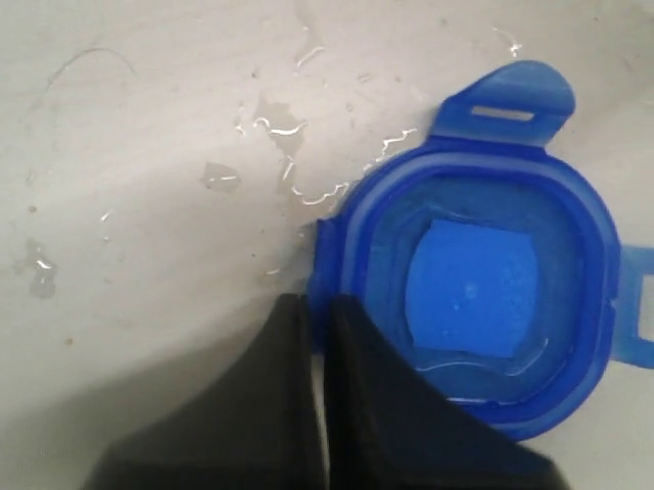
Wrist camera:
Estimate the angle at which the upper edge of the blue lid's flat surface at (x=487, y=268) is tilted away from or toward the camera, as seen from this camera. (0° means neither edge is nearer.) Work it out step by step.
Normal (right, down, forward): (0.10, 0.07, -0.99)
Result: toward by 7 deg
